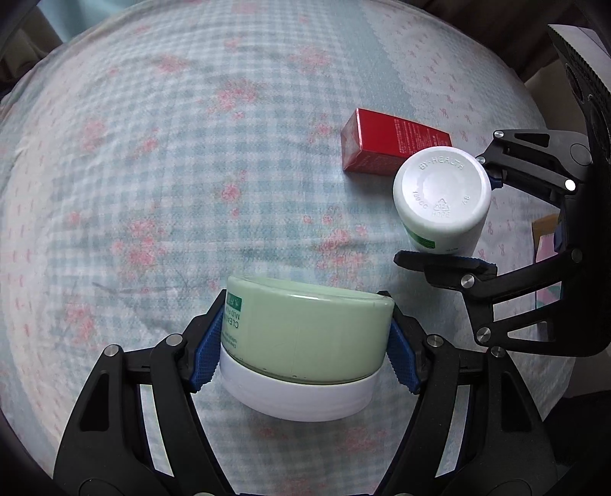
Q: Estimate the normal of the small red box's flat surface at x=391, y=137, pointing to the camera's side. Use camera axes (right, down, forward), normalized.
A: [0.18, -0.05, -0.98]
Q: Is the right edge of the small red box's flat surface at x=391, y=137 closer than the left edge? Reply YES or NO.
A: NO
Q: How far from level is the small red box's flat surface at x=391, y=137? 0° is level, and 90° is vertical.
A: 3 degrees
